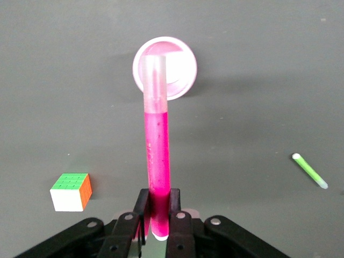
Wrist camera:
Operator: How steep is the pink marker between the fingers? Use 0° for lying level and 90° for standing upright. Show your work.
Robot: Ends: lower (161, 240); upper (154, 55)
Axis, upper to lower (right, down, forward): x=0.02, y=0.98, z=0.18
Up: x=0.01, y=0.40, z=-0.92
Result: 13°
